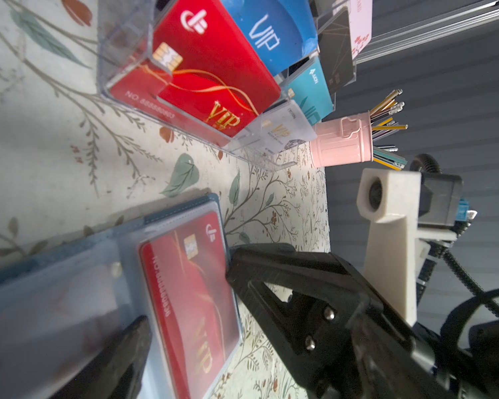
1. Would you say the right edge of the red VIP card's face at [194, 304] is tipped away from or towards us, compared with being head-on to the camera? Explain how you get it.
Normal (right, down, forward): [0.86, -0.09, -0.51]
Result: away from us
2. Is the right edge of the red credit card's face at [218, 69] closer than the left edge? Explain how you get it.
Normal (right, down, forward): [0.43, 0.86, -0.28]
Result: nope
